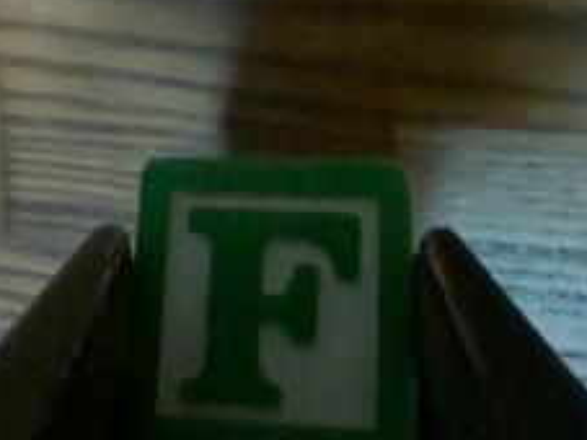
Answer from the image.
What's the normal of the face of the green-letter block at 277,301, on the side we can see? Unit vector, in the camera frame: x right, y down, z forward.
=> x=-0.02, y=-0.06, z=-1.00
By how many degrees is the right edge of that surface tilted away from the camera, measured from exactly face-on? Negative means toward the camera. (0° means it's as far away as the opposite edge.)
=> -2
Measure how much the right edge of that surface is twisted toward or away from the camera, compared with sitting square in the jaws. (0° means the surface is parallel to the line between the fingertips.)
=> Toward by 3 degrees
